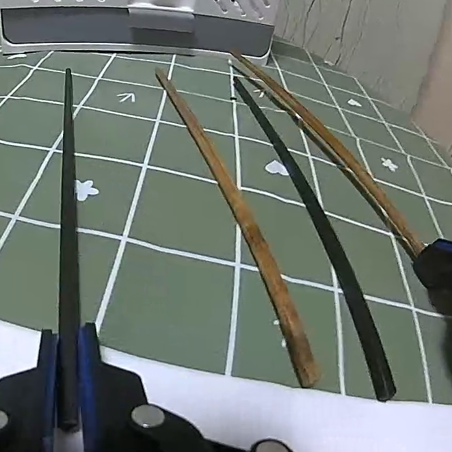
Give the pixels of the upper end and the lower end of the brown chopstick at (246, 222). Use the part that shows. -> (158, 69) and (313, 385)
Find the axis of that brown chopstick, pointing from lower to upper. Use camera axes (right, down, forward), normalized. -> [-0.33, -0.71, 0.62]
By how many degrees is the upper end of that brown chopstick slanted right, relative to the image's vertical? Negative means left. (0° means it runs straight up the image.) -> -26
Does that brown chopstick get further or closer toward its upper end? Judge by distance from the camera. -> further
